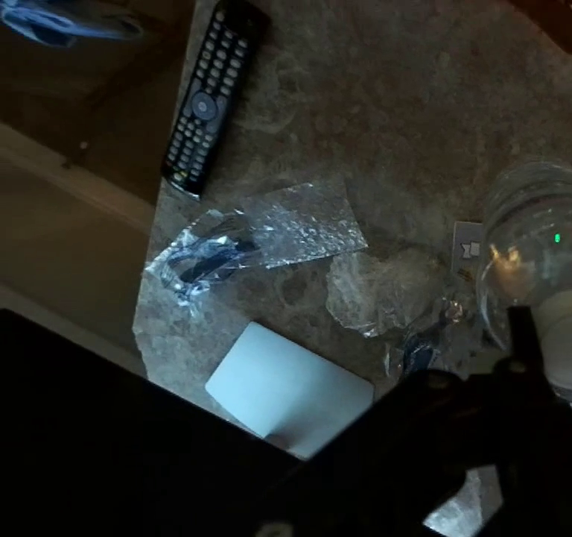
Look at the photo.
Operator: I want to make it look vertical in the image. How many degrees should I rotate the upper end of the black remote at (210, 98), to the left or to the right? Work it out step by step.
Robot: Ends: upper (245, 1); lower (176, 191)
Result: Turn it to the left by 20°.
